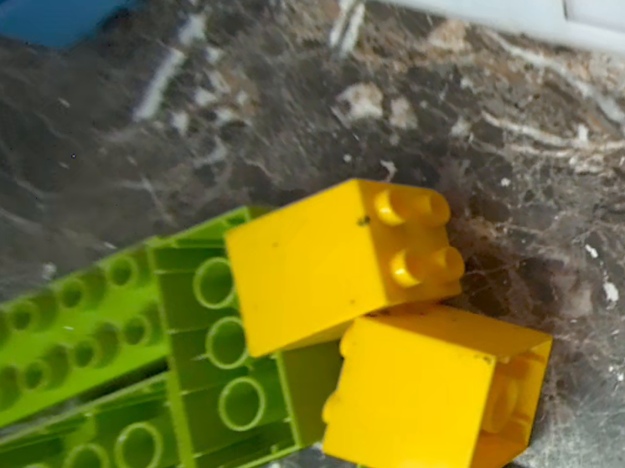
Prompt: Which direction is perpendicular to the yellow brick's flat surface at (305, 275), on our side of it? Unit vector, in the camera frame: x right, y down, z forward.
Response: (-0.68, -0.02, -0.73)

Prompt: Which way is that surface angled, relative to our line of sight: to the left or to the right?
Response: left

